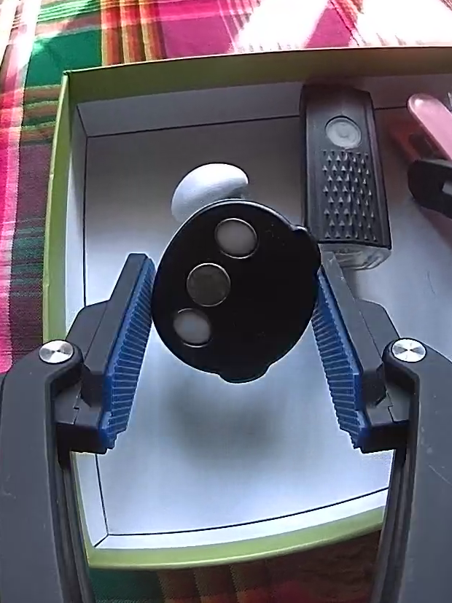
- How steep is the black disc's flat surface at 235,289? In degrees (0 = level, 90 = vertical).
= 29°.
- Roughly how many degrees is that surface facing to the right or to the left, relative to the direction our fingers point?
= 5° to the left.
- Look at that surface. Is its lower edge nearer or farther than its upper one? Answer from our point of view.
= Farther.
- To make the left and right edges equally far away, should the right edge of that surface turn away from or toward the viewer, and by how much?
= Turn it 4° away from the viewer.
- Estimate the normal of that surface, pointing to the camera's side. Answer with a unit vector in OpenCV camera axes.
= (-0.08, 0.17, -0.98)
